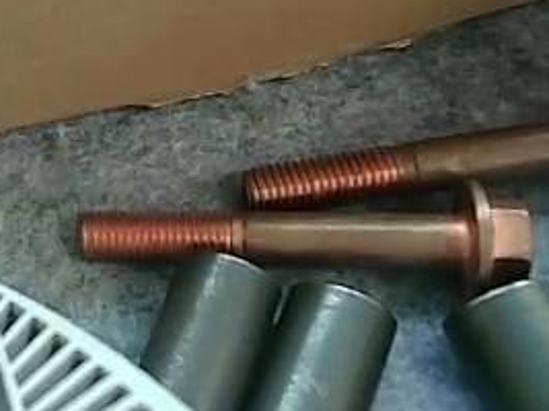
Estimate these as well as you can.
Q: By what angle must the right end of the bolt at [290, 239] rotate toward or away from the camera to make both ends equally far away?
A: 0°
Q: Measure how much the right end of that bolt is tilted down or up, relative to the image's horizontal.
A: down by 1°
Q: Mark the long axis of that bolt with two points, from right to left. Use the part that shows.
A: [533, 243] and [79, 234]
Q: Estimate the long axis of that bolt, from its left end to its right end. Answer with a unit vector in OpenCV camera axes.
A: [1.00, 0.00, -0.01]
